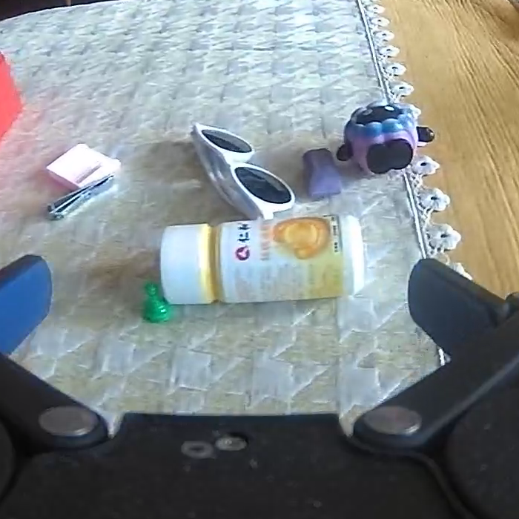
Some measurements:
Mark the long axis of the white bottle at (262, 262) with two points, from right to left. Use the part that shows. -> (364, 254) and (160, 268)
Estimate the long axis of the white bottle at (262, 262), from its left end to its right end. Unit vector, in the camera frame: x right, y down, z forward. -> [0.99, -0.07, -0.09]
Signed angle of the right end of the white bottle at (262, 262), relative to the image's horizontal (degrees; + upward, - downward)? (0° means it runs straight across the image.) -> 4
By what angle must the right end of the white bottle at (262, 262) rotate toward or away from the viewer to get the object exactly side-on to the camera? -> Turn it 5° away from the viewer
